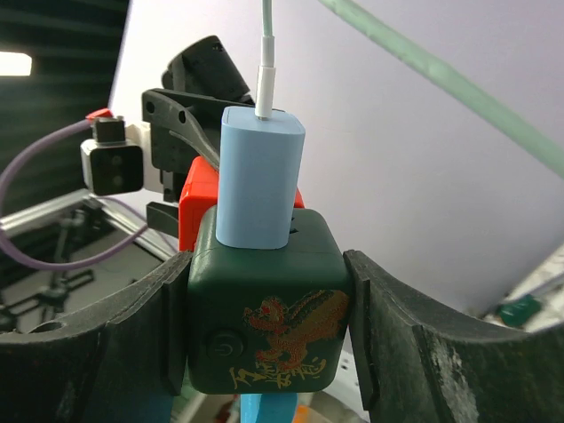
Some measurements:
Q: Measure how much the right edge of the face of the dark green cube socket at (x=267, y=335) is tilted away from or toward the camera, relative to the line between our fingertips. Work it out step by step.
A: Normal (right, down, forward): x=0.06, y=0.35, z=-0.94
Line between the fingertips: x=1.00, y=-0.01, z=-0.01
Result: 4 degrees away
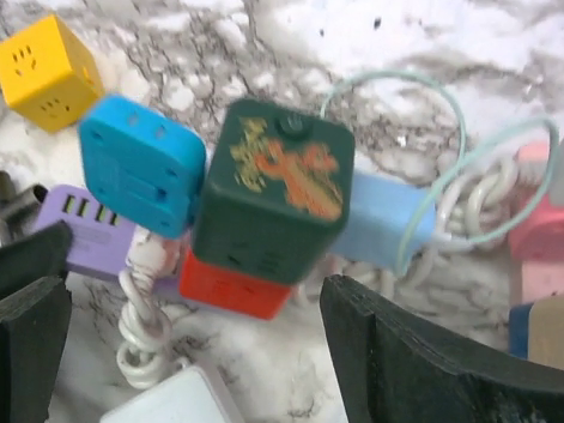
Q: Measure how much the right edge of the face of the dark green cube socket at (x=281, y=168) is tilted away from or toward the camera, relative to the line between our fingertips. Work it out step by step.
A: Normal (right, down, forward): x=0.17, y=-0.45, z=-0.88
Line between the fingertips: x=0.99, y=-0.01, z=0.14
Result: 3 degrees away
